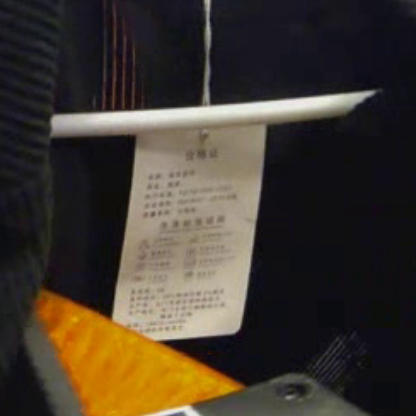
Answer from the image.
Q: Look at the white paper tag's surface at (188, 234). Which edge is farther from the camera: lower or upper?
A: lower
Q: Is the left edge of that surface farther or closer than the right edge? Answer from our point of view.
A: closer
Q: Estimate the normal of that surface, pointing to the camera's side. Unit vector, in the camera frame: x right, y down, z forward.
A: (0.25, 0.27, -0.93)
